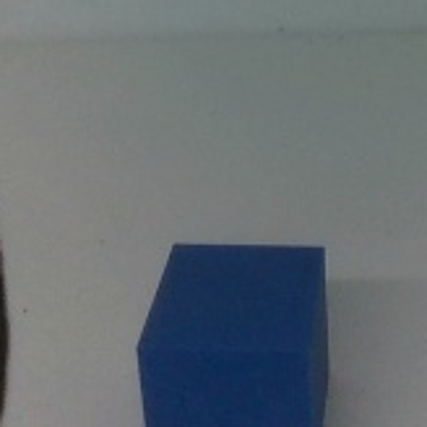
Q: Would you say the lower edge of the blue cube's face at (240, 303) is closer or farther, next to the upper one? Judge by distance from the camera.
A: Closer
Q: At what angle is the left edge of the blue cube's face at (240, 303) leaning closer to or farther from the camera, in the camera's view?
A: Farther from the camera by 6 deg
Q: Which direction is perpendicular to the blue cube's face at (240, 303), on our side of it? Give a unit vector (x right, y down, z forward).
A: (-0.08, -0.82, -0.56)
